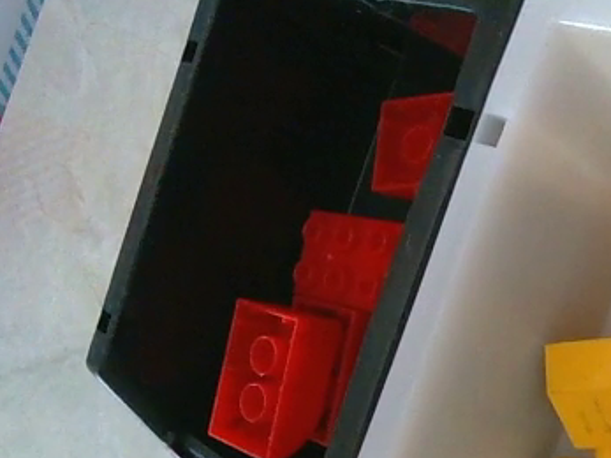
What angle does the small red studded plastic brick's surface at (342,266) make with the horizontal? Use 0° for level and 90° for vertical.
1°
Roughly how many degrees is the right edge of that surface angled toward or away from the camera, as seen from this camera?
45° toward
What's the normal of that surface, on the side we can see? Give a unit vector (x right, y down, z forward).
(-0.74, -0.18, -0.65)
